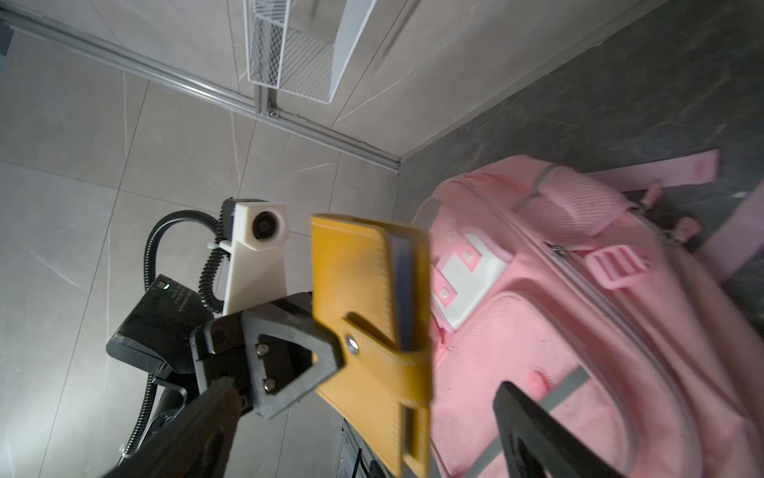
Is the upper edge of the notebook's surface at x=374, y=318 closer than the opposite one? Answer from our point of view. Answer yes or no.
yes
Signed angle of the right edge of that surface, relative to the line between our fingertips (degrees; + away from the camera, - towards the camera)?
-50
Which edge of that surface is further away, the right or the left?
the left edge
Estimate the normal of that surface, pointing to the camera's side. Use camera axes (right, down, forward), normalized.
x=-0.72, y=0.18, z=-0.67
